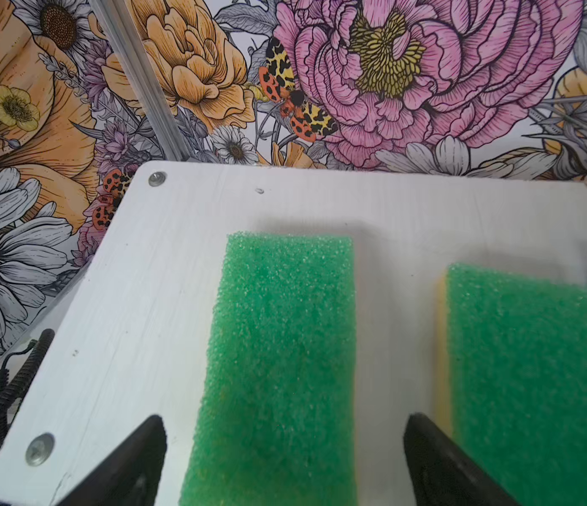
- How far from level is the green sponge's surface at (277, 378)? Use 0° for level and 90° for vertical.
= 3°
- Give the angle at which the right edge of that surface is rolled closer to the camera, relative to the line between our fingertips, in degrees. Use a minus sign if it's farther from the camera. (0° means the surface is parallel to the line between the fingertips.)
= 2
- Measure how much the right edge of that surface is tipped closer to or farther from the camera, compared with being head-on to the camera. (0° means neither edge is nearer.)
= closer by 3°
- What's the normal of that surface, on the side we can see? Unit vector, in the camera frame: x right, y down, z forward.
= (-0.01, -0.50, -0.87)
